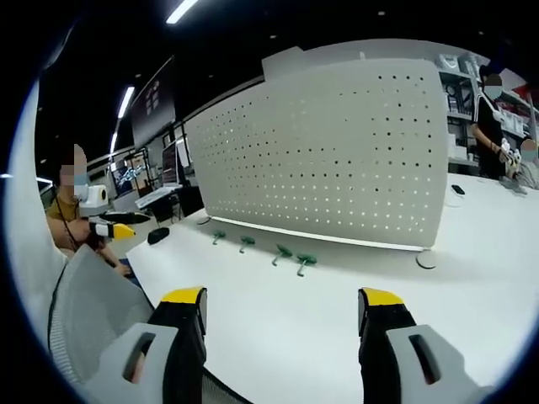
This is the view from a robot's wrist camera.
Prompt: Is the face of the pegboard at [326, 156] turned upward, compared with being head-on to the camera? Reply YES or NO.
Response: NO

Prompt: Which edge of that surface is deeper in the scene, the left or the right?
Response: left

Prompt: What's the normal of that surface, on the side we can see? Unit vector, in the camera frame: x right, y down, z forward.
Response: x=-0.57, y=0.38, z=-0.73

